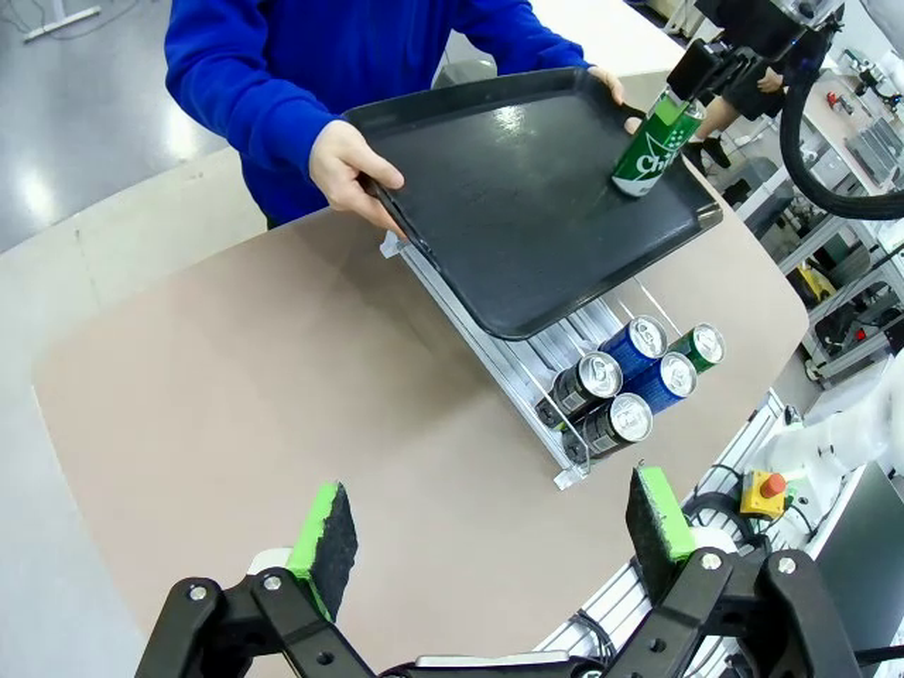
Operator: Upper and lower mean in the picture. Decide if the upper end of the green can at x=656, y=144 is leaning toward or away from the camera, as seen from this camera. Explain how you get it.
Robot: Ends: upper x=688, y=97; lower x=623, y=192
Axis, lower to upper (right, down, forward): [0.13, -0.34, -0.93]
Result: toward
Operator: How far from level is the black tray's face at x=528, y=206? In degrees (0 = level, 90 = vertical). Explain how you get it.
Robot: Normal (right, down, forward): [0.26, -0.40, -0.88]
Up: [0.26, -0.42, -0.87]
Result: 1°
